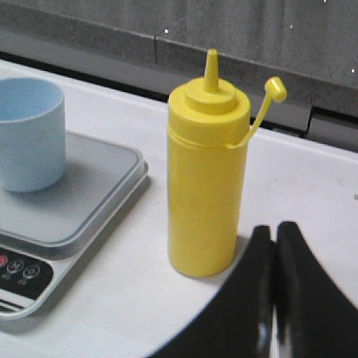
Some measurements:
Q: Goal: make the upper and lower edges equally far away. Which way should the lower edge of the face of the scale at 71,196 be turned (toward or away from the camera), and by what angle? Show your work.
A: Normal (right, down, forward): (-0.02, -0.74, -0.67)
Result: turn it away from the camera by 47 deg
